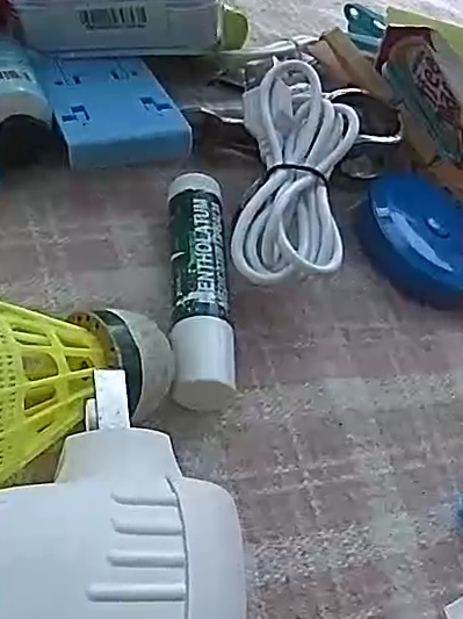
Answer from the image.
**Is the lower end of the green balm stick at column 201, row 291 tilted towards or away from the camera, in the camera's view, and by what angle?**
38° towards

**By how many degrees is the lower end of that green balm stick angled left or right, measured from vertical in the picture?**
3° right

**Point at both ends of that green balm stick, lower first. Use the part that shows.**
column 206, row 411 and column 192, row 172

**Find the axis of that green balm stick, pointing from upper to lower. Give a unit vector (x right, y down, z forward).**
x=0.06, y=0.81, z=-0.58

